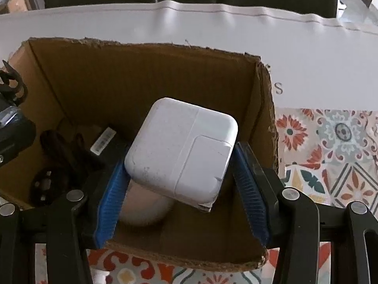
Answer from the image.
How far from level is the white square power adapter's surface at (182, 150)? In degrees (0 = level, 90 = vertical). 9 deg.
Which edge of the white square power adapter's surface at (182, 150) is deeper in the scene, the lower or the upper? The upper edge.
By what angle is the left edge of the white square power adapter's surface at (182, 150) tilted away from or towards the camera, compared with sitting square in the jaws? 0 deg.
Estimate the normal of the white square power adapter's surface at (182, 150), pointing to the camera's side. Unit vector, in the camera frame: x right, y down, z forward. (0.02, -0.35, -0.94)
